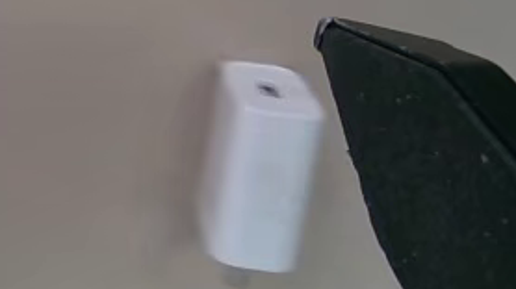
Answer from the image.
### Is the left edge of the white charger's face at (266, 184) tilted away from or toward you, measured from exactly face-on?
toward

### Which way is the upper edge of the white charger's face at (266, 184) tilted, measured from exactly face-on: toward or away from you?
toward

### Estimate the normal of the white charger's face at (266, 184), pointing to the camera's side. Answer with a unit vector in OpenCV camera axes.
x=0.18, y=0.44, z=-0.88

